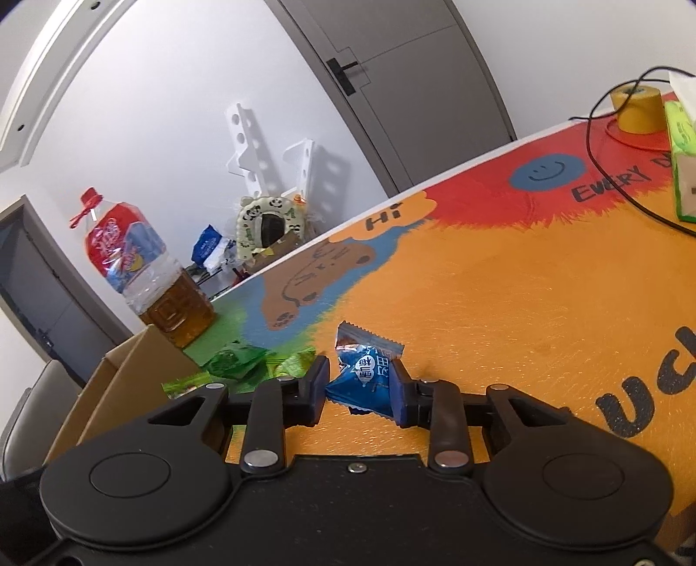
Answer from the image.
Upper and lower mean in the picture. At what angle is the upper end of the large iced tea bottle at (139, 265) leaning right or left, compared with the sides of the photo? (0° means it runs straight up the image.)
39 deg left
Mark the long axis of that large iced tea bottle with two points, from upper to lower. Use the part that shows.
(85, 191) and (201, 334)
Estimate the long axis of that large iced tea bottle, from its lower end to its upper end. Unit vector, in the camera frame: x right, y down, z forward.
[-0.52, -0.73, -0.44]
